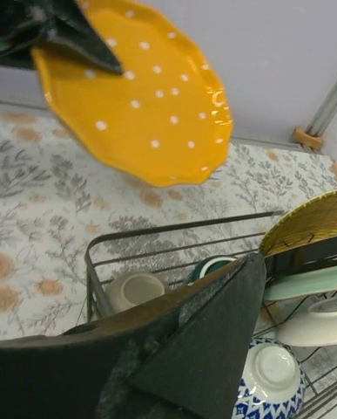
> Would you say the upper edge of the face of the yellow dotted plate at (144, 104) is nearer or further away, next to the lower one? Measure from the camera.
further away
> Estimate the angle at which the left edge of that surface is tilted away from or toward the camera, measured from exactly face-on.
toward by 38°
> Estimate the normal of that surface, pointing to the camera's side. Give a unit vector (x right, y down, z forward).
x=0.59, y=-0.20, z=-0.79
